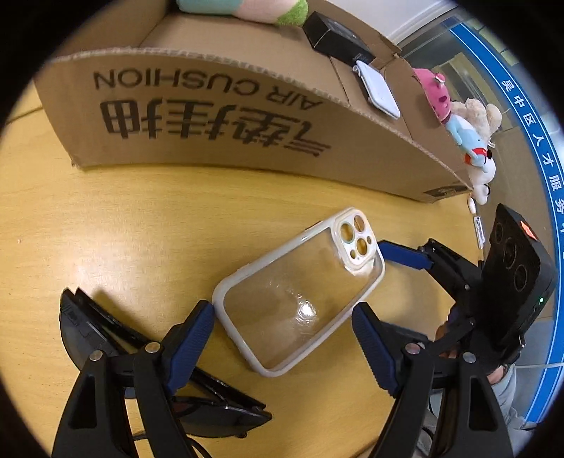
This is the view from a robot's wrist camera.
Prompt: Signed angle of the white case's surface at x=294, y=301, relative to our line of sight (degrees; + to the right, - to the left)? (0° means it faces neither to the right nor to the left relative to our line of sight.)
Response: 30

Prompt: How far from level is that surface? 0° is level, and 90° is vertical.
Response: 0°

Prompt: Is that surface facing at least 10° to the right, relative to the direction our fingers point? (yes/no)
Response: Yes

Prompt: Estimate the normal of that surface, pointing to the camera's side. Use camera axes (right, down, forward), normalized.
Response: [0.45, -0.23, -0.86]

